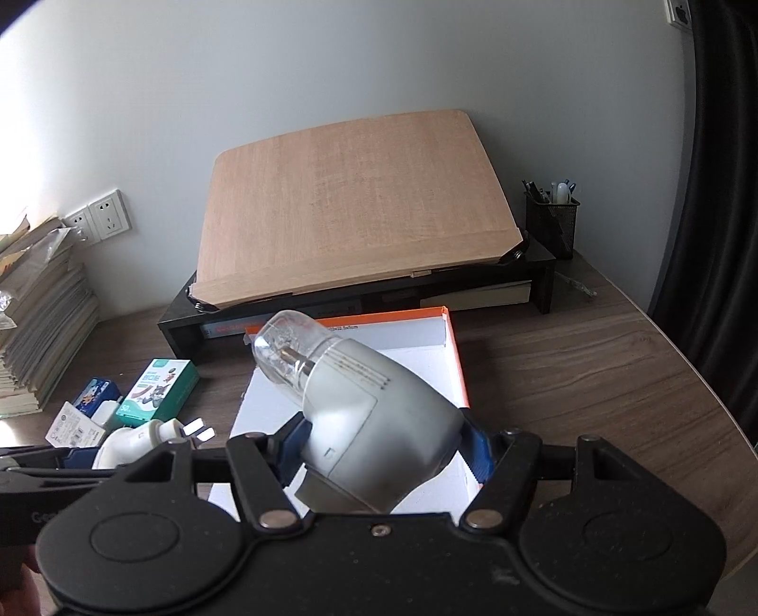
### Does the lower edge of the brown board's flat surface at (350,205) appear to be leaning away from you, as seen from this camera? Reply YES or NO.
NO

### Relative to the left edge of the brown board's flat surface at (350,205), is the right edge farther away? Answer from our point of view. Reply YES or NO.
NO

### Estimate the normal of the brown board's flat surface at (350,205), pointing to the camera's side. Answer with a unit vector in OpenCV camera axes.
(-0.08, -0.37, -0.93)

